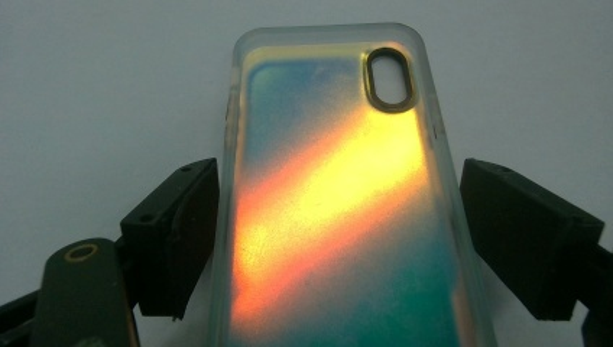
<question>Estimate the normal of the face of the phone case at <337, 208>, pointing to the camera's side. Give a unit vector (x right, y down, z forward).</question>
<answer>[-0.04, -0.38, -0.92]</answer>
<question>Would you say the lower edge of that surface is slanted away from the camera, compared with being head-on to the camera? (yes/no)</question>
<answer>No.</answer>
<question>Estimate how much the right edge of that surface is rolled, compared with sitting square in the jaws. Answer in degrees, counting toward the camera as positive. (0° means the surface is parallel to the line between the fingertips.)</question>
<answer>3</answer>
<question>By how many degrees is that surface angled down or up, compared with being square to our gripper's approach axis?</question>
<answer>40° up.</answer>
